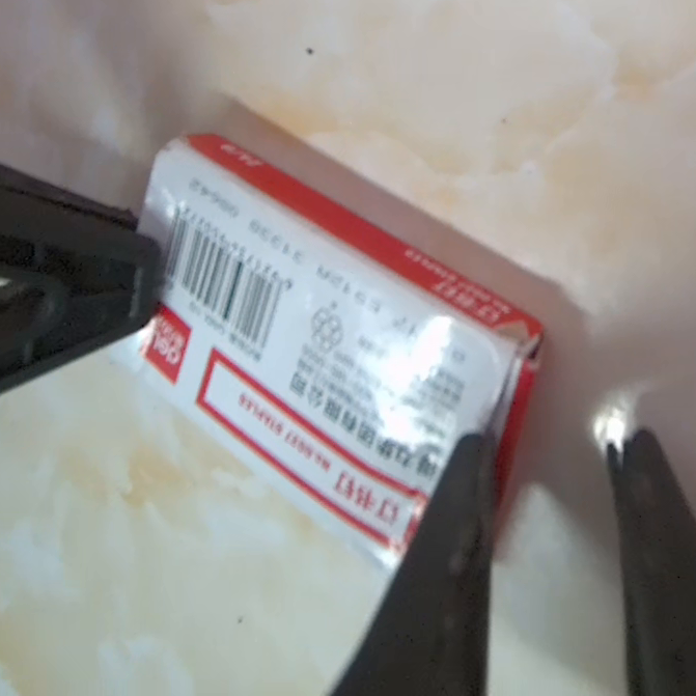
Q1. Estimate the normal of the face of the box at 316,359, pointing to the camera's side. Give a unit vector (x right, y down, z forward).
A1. [-0.58, 0.27, -0.77]

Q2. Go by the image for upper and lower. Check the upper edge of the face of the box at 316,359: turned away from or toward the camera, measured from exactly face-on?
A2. Toward the camera

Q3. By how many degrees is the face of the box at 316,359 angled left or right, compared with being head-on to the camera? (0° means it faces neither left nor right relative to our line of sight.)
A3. Left by 39°

